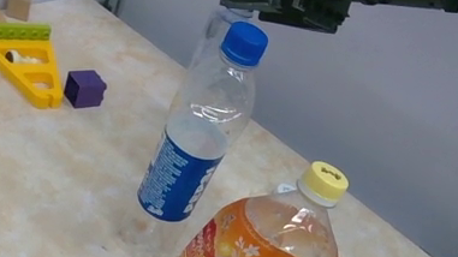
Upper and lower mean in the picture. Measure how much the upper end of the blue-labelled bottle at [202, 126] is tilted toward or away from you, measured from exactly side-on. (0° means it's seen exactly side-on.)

23 deg toward

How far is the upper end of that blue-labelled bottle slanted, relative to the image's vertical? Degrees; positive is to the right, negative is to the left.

26

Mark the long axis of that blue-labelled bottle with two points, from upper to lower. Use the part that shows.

[252, 24] and [158, 218]

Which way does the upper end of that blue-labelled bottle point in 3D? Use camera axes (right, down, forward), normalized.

[0.43, -0.83, -0.37]

